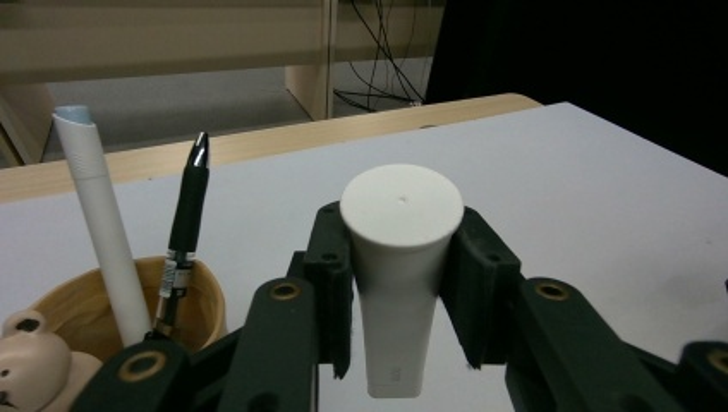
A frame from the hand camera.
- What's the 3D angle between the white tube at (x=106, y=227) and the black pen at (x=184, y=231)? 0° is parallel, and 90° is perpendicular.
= 27 degrees
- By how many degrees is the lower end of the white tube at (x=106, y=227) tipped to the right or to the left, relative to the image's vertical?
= right by 16 degrees
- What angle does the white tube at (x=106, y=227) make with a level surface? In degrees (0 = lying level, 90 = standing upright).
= 64 degrees
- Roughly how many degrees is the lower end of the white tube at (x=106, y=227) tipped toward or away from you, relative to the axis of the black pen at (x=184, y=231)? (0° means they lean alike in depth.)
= away by 13 degrees
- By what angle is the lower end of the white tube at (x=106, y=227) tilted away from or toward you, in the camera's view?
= away by 12 degrees
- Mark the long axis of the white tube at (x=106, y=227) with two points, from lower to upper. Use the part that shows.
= (x=139, y=342) and (x=71, y=106)
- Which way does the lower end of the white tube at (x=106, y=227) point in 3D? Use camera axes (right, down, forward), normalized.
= (0.10, 0.96, 0.25)
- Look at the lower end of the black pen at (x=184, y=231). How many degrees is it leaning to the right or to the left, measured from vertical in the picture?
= left by 11 degrees
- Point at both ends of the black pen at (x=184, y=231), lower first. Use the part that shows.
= (x=163, y=338) and (x=204, y=132)
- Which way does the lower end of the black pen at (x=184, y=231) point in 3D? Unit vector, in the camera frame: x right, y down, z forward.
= (-0.12, 0.98, -0.17)
